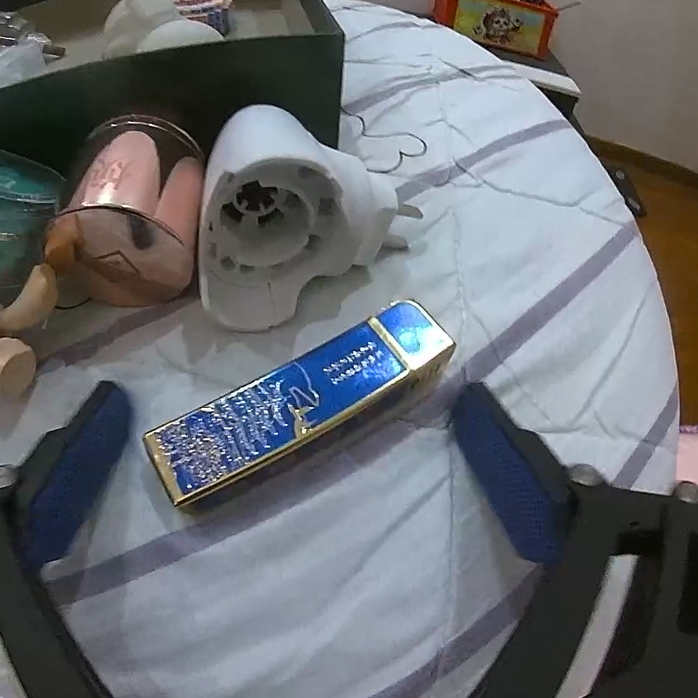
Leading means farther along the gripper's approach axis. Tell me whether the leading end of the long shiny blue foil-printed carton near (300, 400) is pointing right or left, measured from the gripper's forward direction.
Right
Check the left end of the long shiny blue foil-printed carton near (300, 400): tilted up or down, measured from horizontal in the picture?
Down
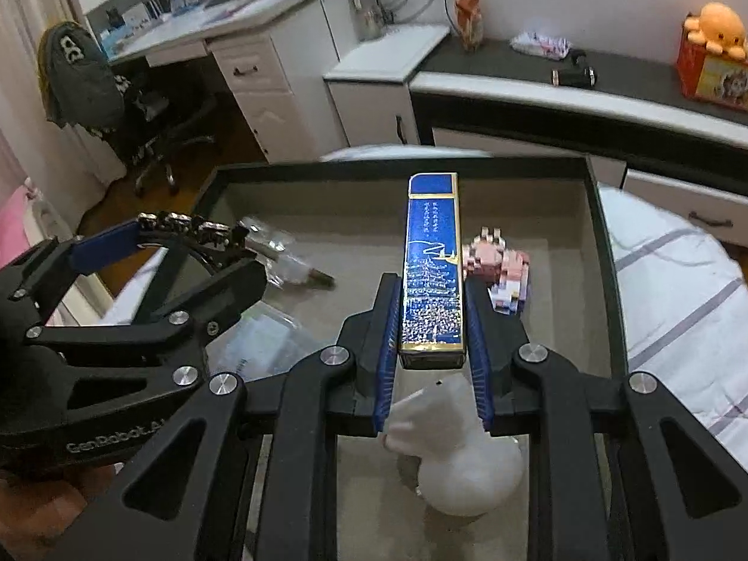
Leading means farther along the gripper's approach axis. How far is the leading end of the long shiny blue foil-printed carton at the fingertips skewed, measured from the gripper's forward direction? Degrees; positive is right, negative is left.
0
